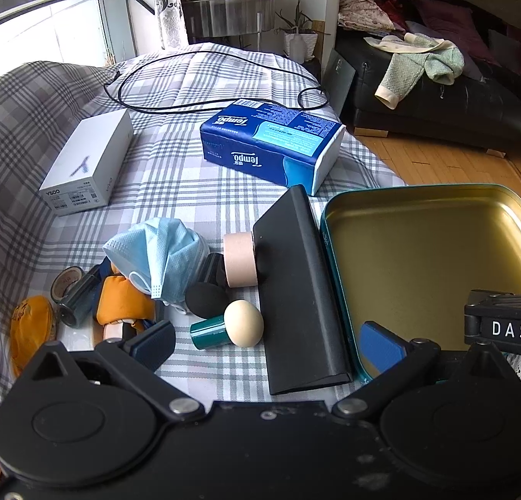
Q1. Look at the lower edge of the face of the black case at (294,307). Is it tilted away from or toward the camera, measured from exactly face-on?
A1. Toward

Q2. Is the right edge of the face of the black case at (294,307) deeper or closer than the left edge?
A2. Closer

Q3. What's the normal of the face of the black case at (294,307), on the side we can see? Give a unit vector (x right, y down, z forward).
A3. [-0.82, -0.26, -0.51]

